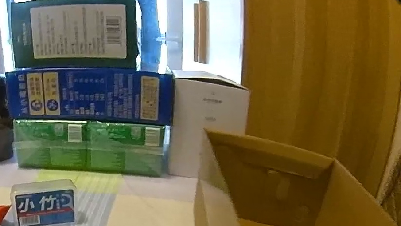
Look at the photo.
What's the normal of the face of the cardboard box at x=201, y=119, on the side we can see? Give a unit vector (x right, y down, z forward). (0.18, 0.21, -0.96)
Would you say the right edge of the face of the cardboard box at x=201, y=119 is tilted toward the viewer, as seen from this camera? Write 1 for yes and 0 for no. 0
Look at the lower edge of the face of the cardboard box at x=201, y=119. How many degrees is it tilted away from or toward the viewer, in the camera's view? away by 13°
